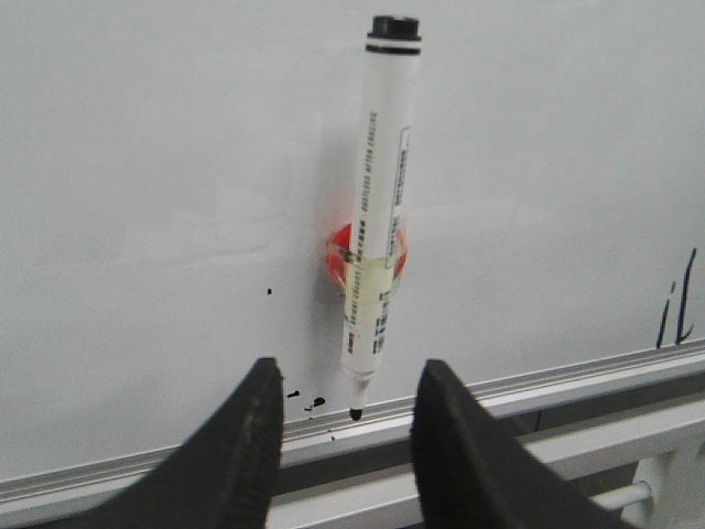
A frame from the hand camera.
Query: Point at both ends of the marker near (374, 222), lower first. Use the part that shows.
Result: (354, 420) and (395, 16)
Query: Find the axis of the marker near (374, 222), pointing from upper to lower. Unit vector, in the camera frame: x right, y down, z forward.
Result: (-0.08, 0.89, 0.44)
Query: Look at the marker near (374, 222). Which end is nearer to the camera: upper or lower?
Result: Upper.
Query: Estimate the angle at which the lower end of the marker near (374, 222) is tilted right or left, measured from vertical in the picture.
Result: Left by 6°.
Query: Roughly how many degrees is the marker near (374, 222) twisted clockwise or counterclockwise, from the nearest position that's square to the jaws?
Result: Clockwise by 2°.
